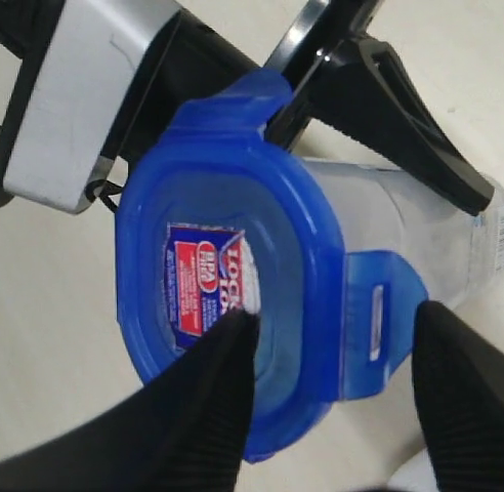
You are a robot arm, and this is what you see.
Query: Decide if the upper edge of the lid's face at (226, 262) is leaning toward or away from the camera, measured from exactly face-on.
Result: toward the camera
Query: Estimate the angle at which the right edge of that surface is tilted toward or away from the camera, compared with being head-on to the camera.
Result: toward the camera by 39 degrees
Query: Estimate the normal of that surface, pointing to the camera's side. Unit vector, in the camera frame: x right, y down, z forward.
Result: [-0.58, 0.11, -0.81]
